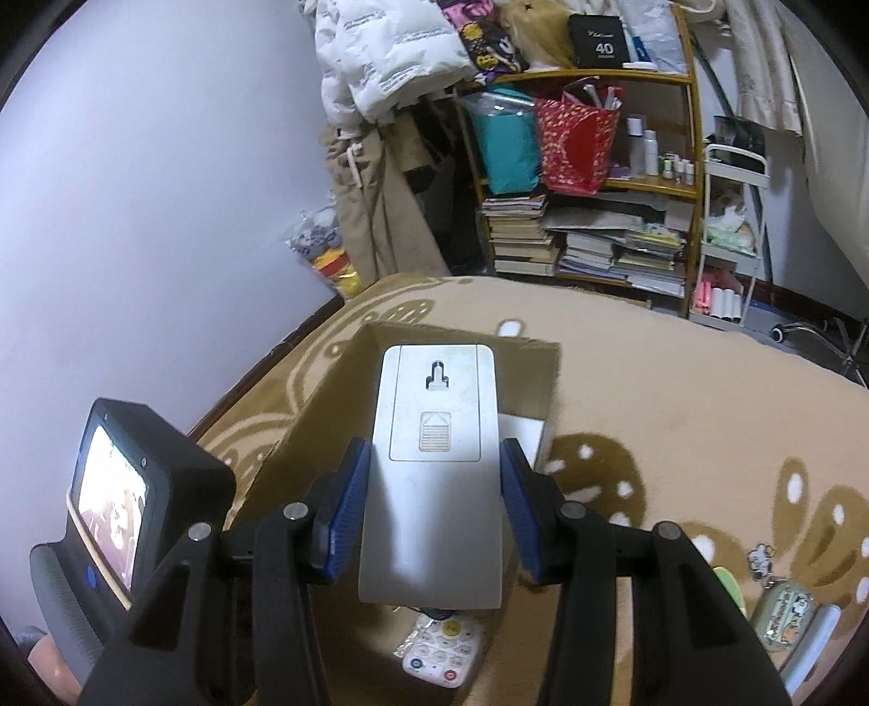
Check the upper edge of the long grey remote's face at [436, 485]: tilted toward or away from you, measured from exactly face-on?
Away
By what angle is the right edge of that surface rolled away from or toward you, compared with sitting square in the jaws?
Toward by 5 degrees
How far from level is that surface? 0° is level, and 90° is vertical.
14 degrees
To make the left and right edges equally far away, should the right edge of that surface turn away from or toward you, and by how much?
Turn it away from me by 4 degrees
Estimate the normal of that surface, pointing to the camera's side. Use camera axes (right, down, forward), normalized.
(-0.07, -0.59, -0.80)
